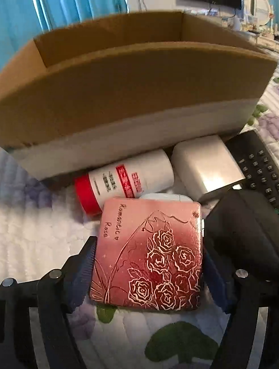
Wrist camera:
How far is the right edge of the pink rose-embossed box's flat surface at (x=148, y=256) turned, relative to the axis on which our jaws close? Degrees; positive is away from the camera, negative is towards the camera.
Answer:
-4
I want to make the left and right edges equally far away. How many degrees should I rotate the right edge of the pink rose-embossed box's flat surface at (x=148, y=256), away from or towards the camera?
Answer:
Turn it away from the camera by 3°
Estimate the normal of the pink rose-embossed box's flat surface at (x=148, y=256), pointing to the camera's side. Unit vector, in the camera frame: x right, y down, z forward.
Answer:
(-0.09, -0.49, -0.87)
